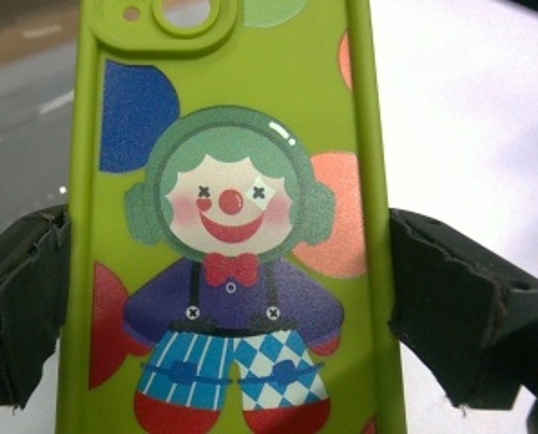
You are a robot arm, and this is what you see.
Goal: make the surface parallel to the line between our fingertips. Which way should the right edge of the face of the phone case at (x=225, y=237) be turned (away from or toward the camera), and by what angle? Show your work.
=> Normal (right, down, forward): x=0.20, y=-0.19, z=-0.96
Line between the fingertips: x=0.98, y=0.00, z=0.20
Result: 0 degrees.
